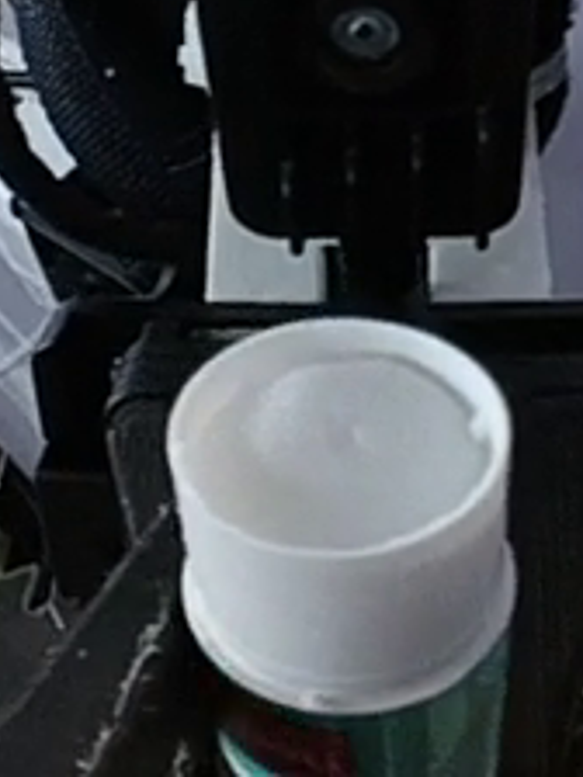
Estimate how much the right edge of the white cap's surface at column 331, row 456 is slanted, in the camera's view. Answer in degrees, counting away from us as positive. -3
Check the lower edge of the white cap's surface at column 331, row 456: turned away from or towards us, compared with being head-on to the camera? Towards.
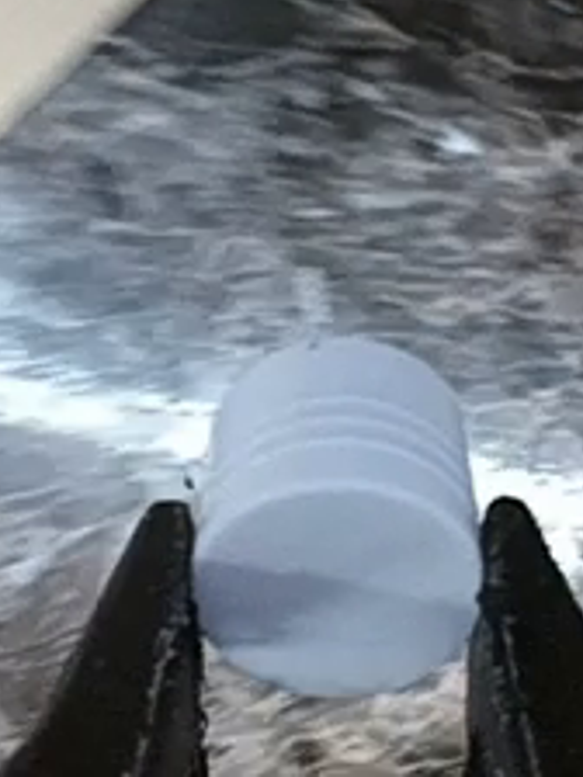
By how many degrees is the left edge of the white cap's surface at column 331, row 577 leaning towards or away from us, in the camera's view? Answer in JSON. {"direction": "away", "degrees": 2}
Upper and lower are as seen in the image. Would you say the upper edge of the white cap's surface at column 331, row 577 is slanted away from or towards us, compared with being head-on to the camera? Towards.
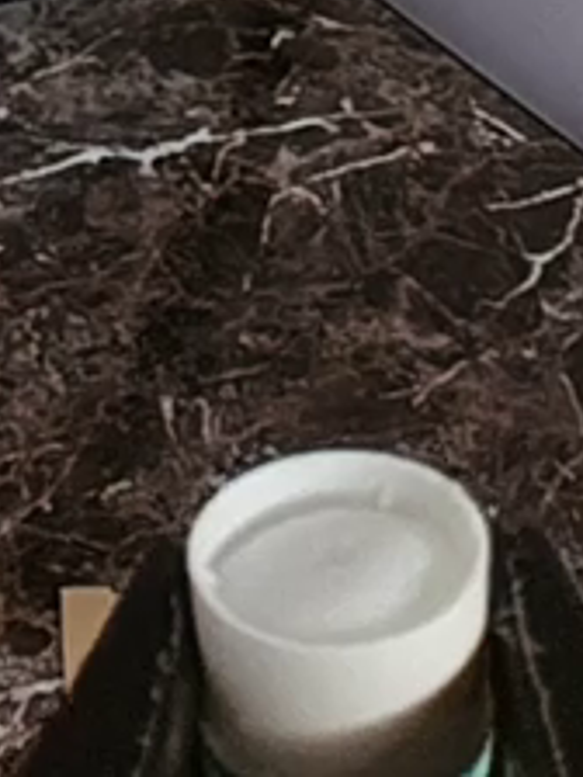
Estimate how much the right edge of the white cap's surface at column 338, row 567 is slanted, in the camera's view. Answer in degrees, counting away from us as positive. 1
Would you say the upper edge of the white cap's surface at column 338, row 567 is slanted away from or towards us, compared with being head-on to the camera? Away.
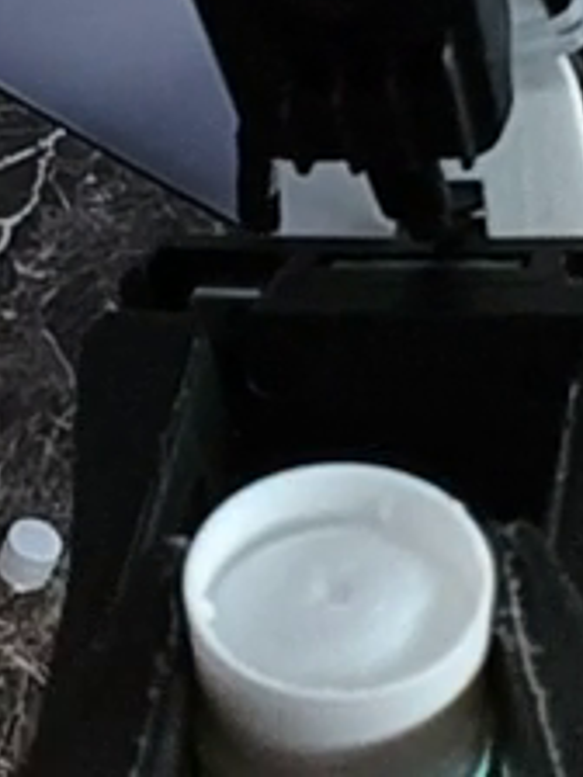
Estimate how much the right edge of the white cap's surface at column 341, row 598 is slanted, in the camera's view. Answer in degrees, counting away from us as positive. -1
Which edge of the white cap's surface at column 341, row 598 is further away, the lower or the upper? The upper edge.
